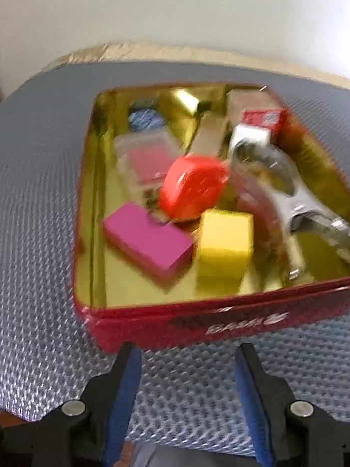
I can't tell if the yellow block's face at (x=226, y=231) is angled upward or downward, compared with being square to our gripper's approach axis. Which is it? Up.
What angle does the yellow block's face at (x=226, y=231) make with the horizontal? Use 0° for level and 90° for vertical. 12 degrees.
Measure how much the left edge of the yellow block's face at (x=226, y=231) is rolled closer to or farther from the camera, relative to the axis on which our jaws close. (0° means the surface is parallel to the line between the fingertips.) 5 degrees farther.
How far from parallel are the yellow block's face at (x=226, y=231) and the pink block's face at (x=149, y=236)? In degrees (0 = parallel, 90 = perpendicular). 8 degrees.
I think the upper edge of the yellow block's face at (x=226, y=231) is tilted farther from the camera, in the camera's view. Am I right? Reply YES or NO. YES
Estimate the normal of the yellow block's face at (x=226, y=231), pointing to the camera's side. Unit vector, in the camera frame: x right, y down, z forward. (-0.09, -0.46, -0.88)
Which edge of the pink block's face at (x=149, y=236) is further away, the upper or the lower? Upper.
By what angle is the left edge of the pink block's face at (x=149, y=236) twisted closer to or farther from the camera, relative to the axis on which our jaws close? 2 degrees farther.
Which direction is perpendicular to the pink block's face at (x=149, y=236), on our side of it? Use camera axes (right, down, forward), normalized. (-0.04, -0.57, -0.82)
